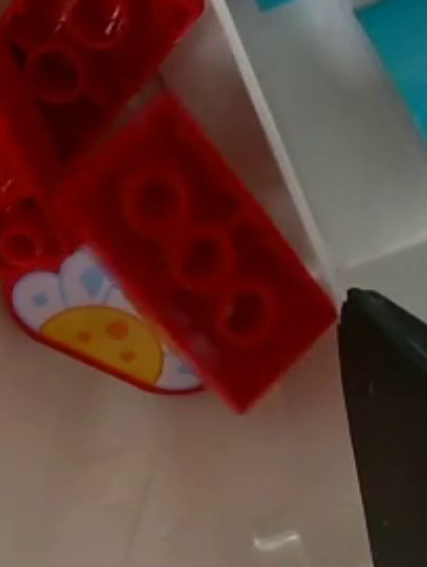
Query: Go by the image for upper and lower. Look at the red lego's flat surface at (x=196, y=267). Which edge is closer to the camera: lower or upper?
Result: upper
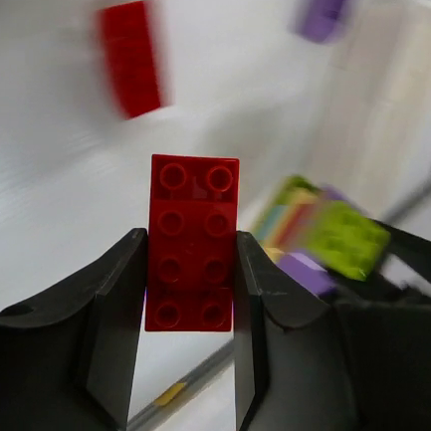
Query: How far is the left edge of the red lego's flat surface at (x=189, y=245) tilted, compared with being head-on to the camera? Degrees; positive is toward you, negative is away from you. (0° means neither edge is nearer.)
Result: 5
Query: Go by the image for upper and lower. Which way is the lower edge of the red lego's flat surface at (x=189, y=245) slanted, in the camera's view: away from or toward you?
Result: away
